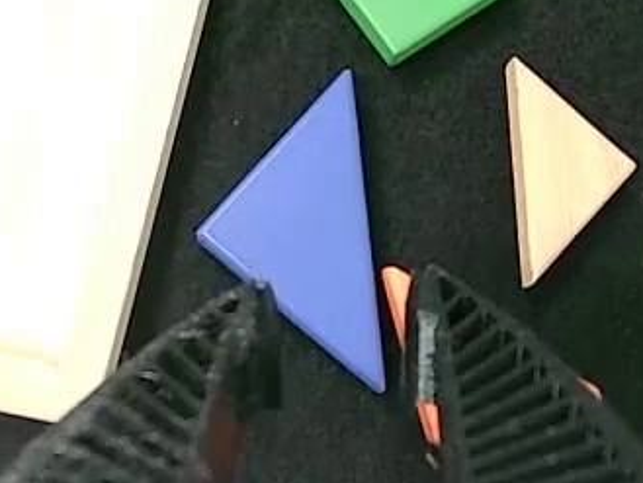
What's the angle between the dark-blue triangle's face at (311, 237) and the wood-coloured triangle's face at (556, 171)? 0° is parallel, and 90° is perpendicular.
3°
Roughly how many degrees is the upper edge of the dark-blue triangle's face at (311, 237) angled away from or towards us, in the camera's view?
12° away
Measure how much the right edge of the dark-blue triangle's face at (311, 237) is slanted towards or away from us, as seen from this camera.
3° away
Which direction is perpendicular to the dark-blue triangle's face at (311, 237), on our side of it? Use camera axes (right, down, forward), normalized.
(0.06, -0.20, -0.98)
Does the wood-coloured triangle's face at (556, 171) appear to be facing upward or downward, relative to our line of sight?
up
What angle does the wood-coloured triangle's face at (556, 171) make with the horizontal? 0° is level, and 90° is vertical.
2°
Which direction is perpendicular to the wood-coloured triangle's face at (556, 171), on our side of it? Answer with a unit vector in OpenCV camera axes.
(0.05, -0.15, -0.99)
